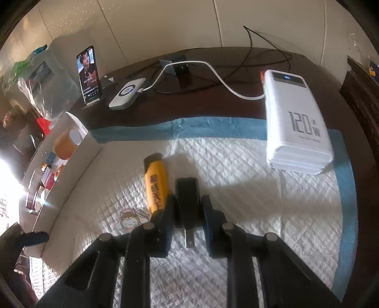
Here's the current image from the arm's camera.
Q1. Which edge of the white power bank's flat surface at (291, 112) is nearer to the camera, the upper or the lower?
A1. lower

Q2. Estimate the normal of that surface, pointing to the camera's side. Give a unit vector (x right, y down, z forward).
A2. [-0.24, -0.54, -0.80]

